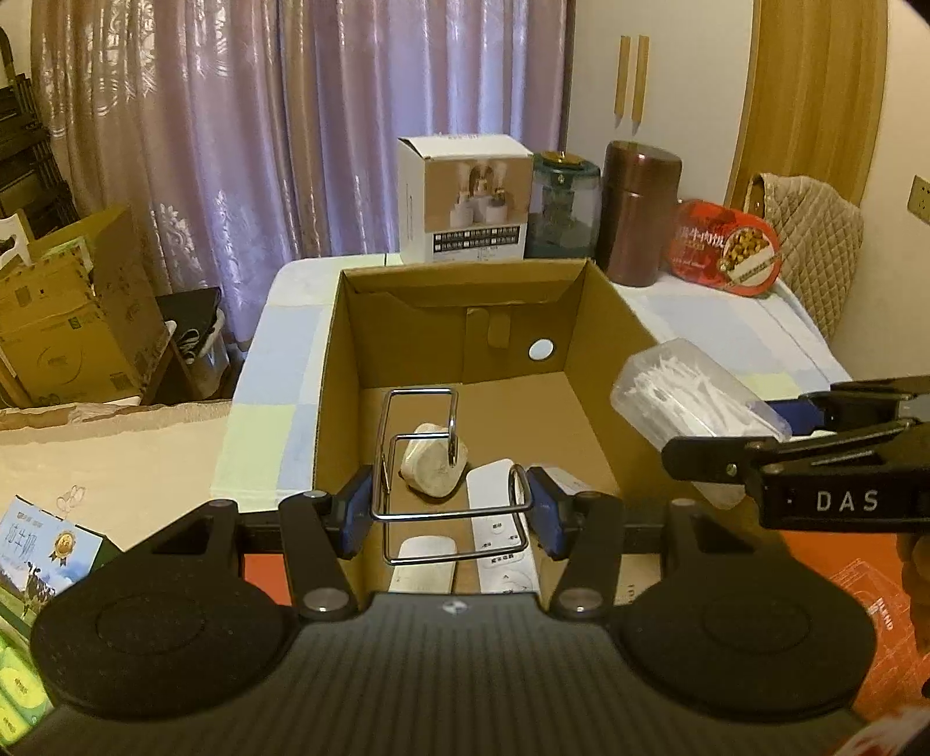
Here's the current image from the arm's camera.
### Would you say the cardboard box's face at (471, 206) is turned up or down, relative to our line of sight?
down

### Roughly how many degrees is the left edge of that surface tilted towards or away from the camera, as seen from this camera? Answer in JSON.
{"direction": "towards", "degrees": 22}

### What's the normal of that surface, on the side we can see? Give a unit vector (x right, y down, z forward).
[0.34, 0.64, -0.69]

